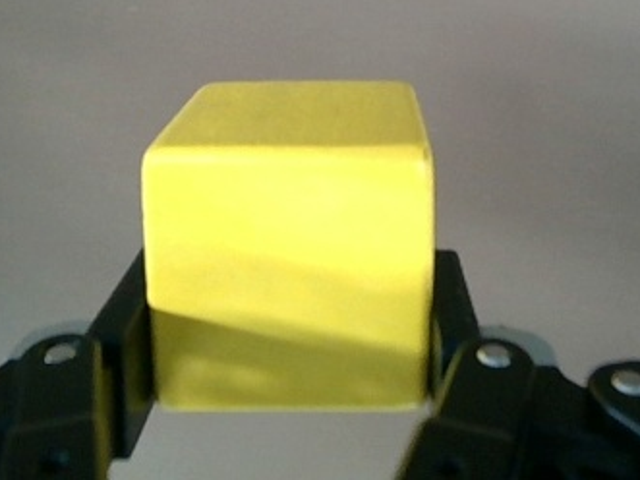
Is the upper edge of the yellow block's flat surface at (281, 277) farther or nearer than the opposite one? Nearer
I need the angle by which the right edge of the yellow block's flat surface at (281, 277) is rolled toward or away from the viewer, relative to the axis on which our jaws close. 0°
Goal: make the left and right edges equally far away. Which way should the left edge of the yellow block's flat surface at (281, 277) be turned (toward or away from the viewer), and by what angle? Turn it 5° toward the viewer
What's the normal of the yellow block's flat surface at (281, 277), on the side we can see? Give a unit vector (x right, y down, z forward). [-0.03, 0.35, -0.93]
